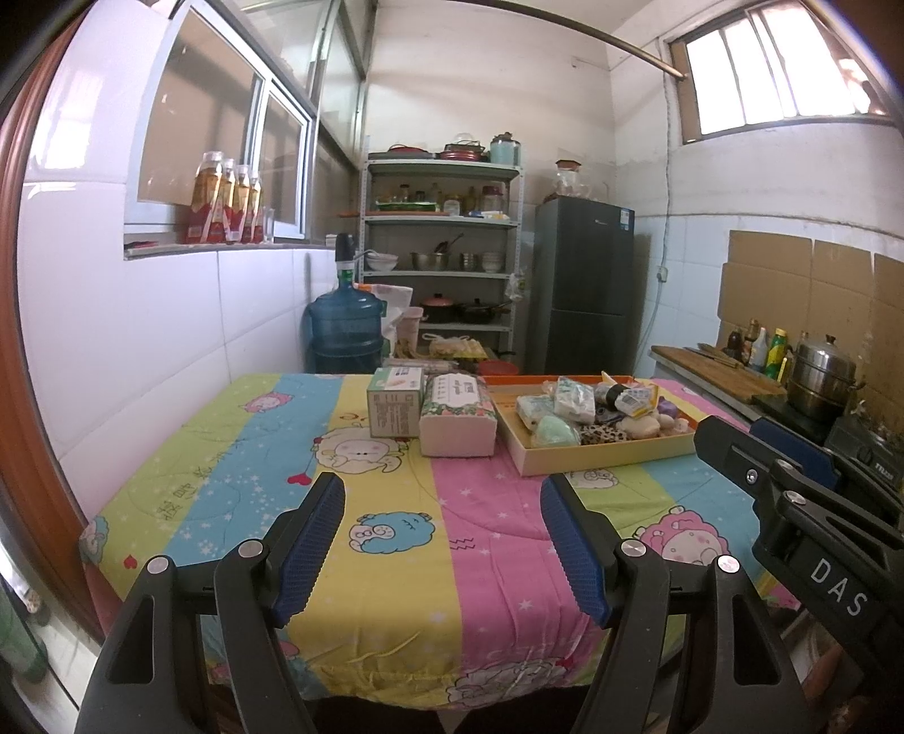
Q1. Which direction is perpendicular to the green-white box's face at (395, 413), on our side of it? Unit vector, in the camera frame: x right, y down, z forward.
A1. x=0.05, y=0.30, z=-0.95

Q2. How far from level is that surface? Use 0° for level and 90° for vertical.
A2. 89°

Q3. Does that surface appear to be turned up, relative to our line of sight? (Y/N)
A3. N

